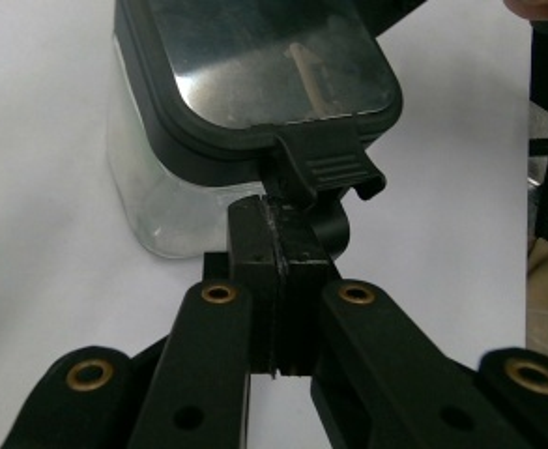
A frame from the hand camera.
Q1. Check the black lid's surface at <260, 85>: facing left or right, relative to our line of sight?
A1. right

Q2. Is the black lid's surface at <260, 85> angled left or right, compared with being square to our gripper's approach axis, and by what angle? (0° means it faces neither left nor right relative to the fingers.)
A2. right by 15 degrees

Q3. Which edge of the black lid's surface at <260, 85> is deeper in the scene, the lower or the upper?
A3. the upper edge

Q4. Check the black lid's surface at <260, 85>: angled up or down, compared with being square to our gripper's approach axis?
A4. up

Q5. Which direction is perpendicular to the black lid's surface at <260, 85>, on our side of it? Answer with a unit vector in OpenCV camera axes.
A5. [0.33, -0.33, -0.89]

